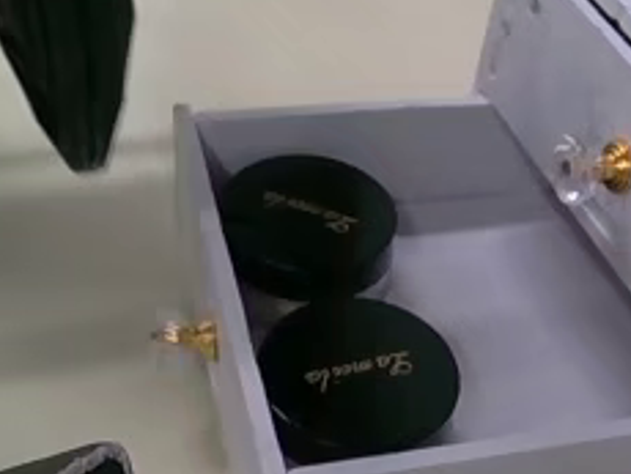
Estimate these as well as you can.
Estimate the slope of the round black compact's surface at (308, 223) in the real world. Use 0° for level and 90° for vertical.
5 degrees

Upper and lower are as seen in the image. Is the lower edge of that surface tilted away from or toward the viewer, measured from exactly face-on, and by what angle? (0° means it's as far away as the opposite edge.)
46 degrees toward

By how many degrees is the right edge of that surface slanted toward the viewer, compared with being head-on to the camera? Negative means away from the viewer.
-6

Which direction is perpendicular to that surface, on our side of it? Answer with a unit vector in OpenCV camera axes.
(0.07, -0.71, -0.71)

